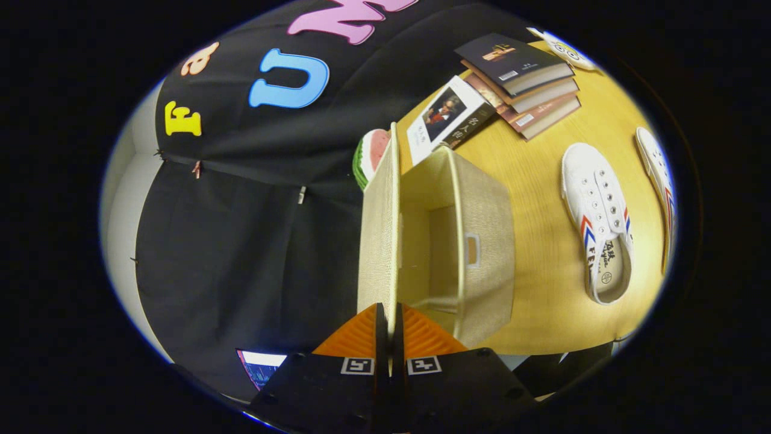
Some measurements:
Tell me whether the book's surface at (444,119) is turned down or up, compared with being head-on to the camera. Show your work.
Normal (right, down, forward): (-0.92, -0.10, -0.38)
Result: Up

